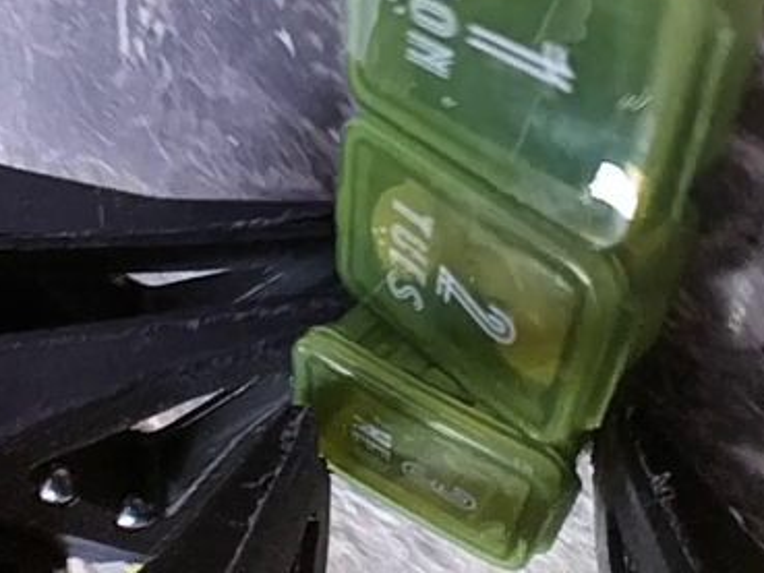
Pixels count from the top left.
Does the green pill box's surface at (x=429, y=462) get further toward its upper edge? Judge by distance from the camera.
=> Nope
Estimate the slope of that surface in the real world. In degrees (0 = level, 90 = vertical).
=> 10 degrees
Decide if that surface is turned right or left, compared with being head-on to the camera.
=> Left
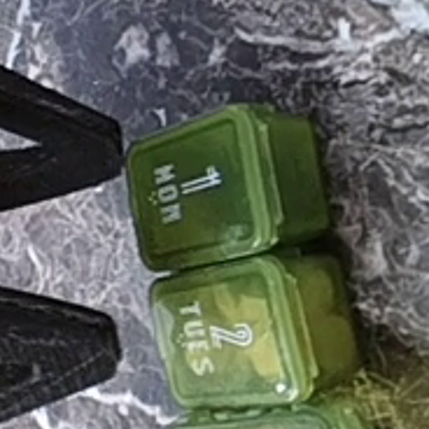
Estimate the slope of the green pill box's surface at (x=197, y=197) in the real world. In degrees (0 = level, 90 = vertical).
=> 2 degrees
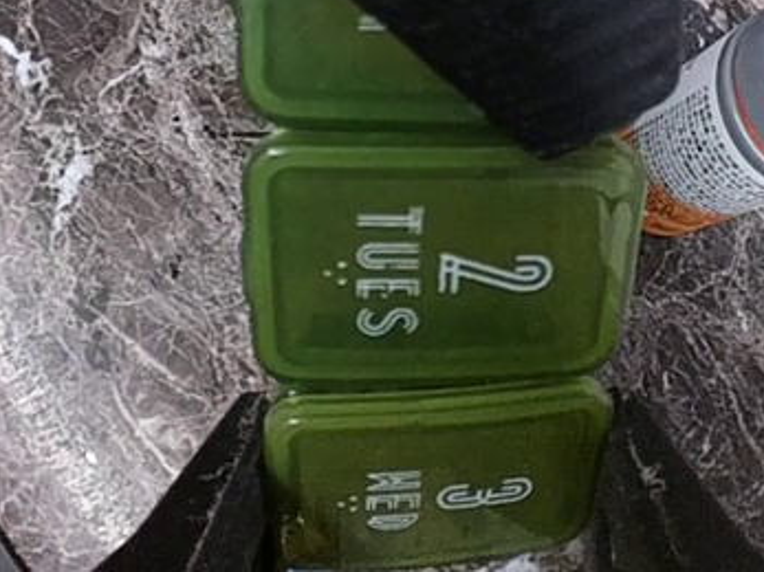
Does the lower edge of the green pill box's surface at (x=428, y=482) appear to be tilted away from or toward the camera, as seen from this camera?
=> Away
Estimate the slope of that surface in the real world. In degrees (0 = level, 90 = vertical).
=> 32 degrees
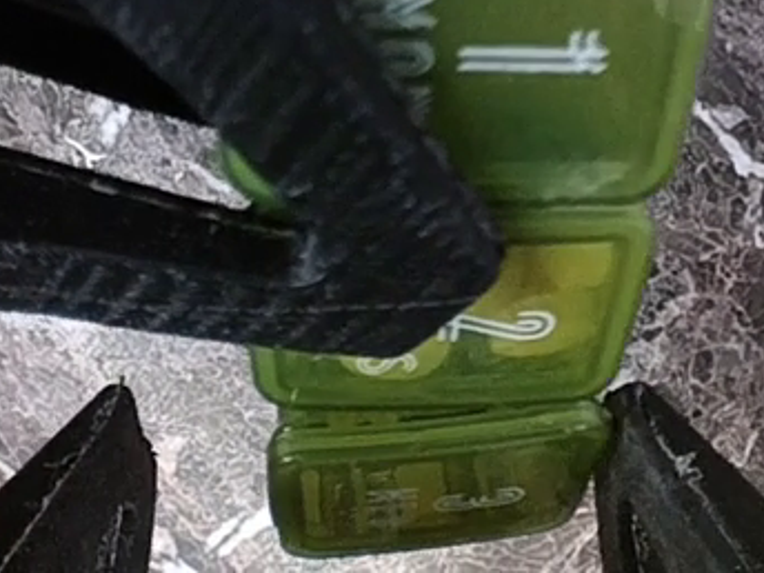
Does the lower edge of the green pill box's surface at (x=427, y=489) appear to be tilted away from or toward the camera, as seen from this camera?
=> Away
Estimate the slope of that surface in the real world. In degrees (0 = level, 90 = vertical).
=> 34 degrees
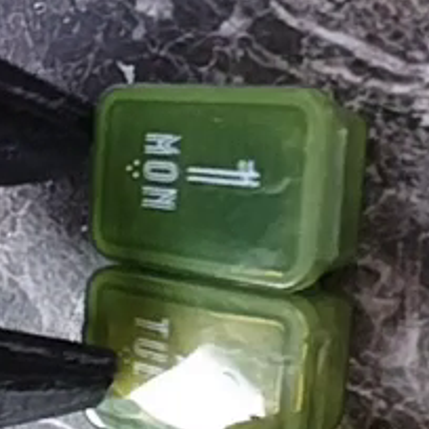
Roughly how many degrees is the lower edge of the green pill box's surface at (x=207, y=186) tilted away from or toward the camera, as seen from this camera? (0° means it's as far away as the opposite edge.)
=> 0 degrees
